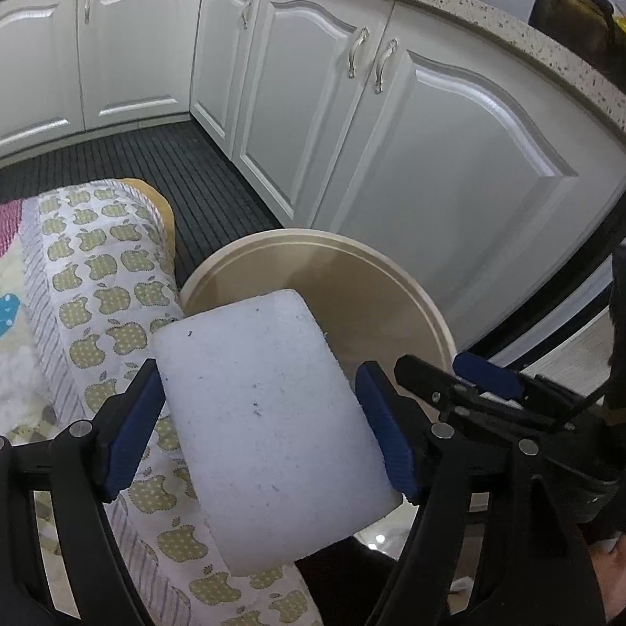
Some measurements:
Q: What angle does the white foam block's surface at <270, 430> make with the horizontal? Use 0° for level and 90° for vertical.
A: 9°.
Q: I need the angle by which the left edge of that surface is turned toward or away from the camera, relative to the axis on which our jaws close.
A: 1° away.
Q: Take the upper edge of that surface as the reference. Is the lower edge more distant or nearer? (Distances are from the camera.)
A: Nearer.
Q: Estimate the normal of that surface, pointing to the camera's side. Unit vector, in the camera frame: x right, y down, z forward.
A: [0.13, -0.51, -0.85]
